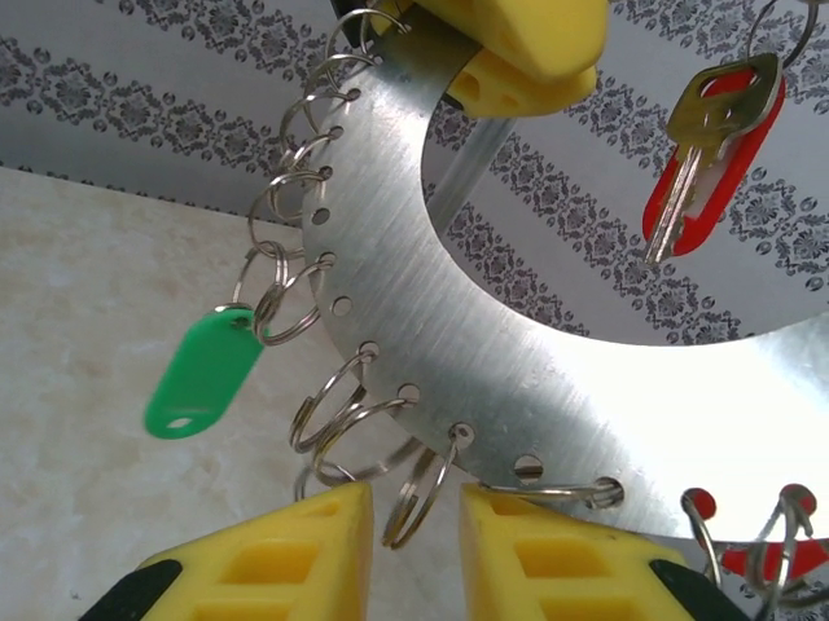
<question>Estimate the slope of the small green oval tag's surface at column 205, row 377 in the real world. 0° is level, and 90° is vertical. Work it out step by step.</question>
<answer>Normal (right, down, forward): x=0.41, y=0.57, z=-0.71
Up: x=0.49, y=-0.74, z=-0.46
Result: 83°</answer>
